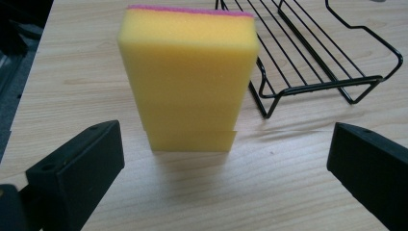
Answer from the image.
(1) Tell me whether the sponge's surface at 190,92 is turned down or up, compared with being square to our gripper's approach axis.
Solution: down
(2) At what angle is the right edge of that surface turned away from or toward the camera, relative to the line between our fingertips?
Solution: 2° away from the camera
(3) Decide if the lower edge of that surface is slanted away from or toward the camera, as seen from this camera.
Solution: away from the camera
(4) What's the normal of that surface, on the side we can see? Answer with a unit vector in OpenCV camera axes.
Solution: [0.03, 0.80, -0.60]
